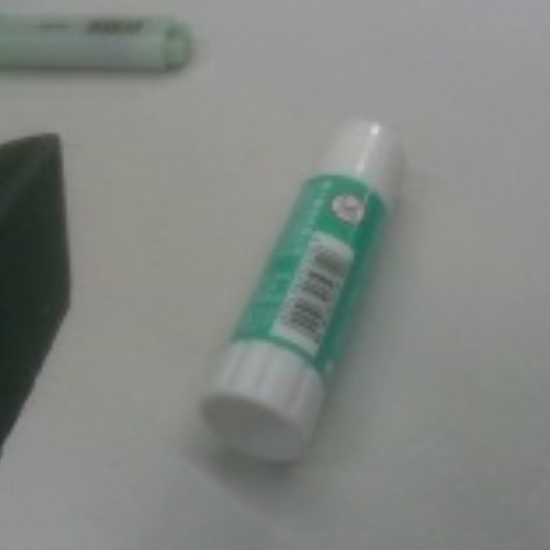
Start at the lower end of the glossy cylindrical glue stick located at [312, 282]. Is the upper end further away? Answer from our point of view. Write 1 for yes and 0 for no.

1

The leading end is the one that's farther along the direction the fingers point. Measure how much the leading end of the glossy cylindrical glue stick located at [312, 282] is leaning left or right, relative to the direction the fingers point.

right by 23°

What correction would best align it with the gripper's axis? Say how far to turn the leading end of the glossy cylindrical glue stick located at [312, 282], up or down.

turn it down by 24°

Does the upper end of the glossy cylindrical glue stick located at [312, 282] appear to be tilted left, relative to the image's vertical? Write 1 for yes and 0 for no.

0

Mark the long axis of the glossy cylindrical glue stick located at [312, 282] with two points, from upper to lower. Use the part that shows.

[378, 124] and [241, 451]

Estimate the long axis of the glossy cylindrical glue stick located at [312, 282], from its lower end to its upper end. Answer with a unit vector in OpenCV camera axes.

(0.35, -0.74, 0.58)

